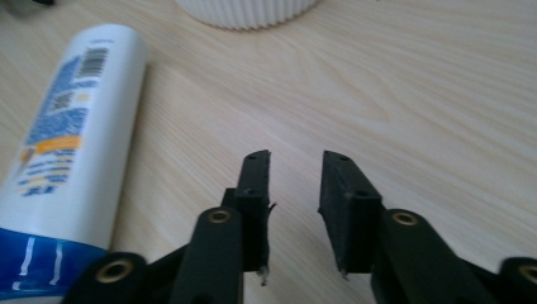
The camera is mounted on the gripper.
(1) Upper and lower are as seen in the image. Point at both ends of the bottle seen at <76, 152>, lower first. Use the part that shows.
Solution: <32, 302> and <114, 21>
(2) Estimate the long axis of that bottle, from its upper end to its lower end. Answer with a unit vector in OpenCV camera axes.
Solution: x=0.10, y=0.86, z=-0.50
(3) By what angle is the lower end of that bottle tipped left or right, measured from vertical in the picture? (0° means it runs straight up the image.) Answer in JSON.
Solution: {"direction": "left", "degrees": 16}
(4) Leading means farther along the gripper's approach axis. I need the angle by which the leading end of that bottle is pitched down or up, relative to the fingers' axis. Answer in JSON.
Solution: {"direction": "up", "degrees": 42}
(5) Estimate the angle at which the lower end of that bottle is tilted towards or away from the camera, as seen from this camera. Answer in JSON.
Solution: {"direction": "towards", "degrees": 33}
